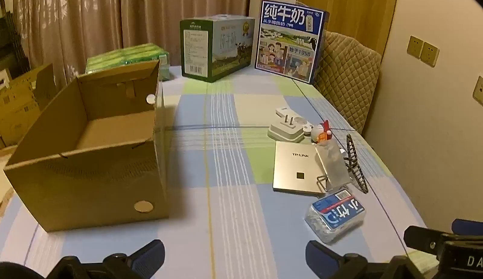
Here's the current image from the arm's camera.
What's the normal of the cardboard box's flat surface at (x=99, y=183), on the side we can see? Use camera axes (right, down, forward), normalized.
[0.28, 0.57, -0.77]

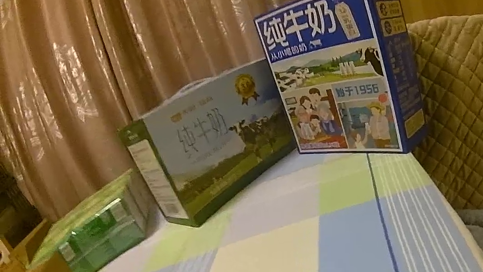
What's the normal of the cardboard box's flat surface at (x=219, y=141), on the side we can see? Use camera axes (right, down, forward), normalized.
[0.61, -0.08, -0.79]

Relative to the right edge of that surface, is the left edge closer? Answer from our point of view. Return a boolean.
True

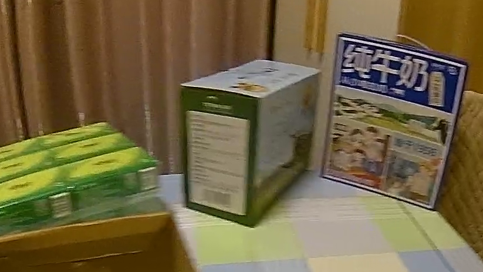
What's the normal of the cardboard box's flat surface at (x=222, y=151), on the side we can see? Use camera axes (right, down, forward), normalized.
[-0.44, 0.28, -0.85]

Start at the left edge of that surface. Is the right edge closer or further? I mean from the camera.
Closer

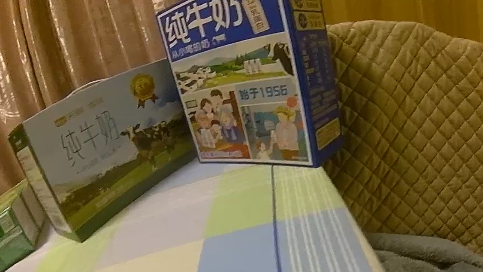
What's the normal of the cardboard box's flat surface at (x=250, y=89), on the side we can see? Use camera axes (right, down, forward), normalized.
[-0.59, 0.35, -0.73]

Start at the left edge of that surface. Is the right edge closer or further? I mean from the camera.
Closer

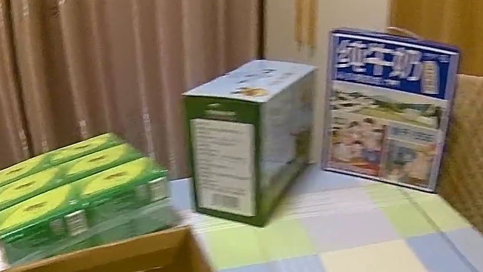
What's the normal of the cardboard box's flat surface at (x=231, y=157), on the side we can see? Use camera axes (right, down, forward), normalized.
[-0.40, 0.33, -0.85]

